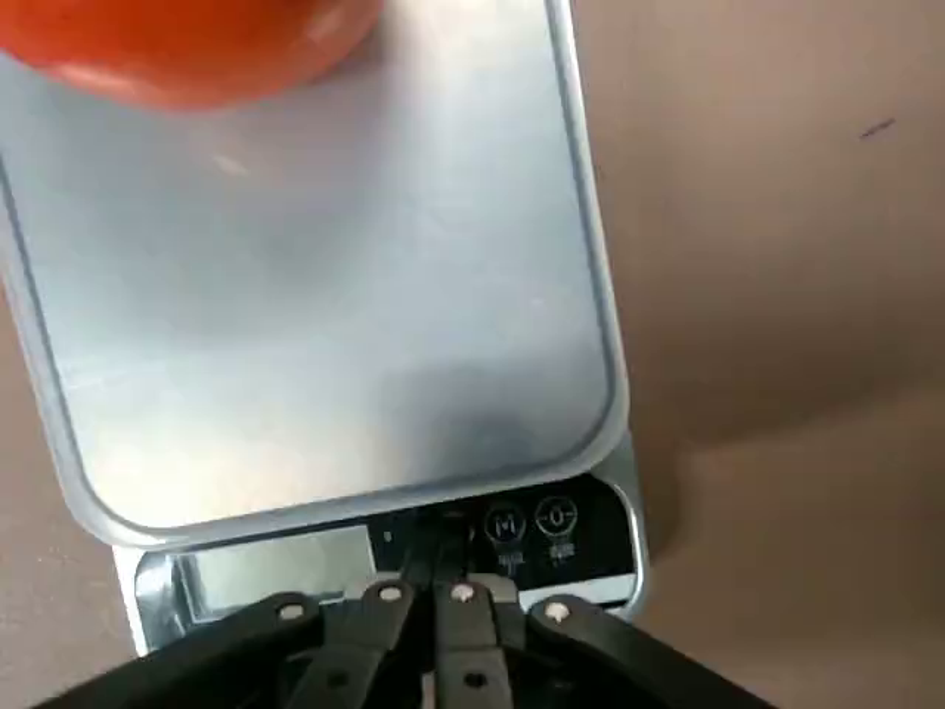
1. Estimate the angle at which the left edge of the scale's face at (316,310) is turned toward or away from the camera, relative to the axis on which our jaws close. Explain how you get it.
Normal (right, down, forward): [0.01, 0.07, -1.00]
Line between the fingertips: [1.00, 0.00, -0.02]
Result: Toward the camera by 2 degrees
